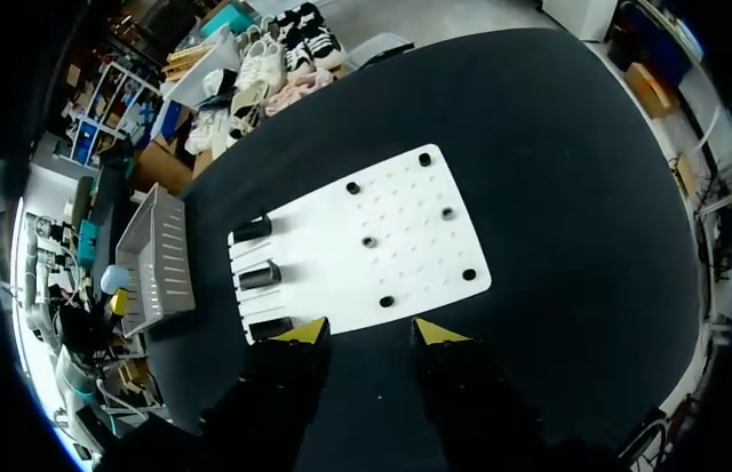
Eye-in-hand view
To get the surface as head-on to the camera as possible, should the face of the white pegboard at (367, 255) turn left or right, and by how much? Turn it 18 degrees right.
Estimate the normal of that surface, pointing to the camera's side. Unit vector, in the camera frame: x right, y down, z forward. [-0.31, -0.15, -0.94]
